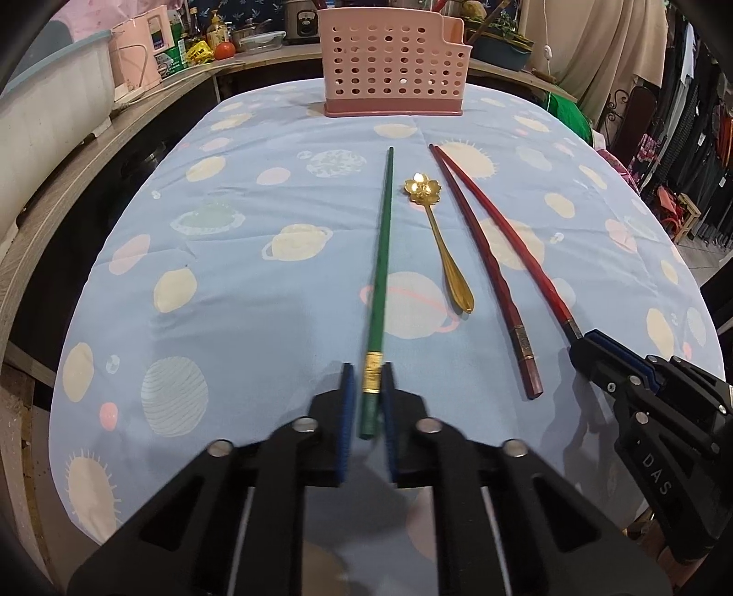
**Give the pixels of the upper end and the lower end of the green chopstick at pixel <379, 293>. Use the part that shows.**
<390, 147> and <366, 439>

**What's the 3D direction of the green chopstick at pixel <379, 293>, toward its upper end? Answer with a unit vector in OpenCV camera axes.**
(0.10, -0.84, 0.54)

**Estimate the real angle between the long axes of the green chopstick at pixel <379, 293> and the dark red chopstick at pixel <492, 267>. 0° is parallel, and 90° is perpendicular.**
11 degrees

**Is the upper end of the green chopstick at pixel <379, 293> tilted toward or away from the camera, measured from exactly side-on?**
Away

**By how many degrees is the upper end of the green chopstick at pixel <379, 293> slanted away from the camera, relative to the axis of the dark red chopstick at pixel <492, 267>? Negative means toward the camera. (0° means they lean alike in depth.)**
1

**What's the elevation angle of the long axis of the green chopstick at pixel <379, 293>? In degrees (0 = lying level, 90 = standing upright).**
1 degree

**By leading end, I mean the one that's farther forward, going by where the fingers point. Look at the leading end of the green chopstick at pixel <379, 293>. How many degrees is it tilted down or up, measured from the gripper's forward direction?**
42 degrees up

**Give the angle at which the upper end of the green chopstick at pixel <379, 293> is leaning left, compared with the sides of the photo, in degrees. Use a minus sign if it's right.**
-5

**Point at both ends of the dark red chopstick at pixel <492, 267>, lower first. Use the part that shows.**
<536, 397> and <429, 144>

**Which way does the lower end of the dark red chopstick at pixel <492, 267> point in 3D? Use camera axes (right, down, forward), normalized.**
(0.09, 0.84, -0.54)

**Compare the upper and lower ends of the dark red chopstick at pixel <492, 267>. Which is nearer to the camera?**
Lower

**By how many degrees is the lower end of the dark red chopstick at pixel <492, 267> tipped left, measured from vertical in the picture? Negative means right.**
-23

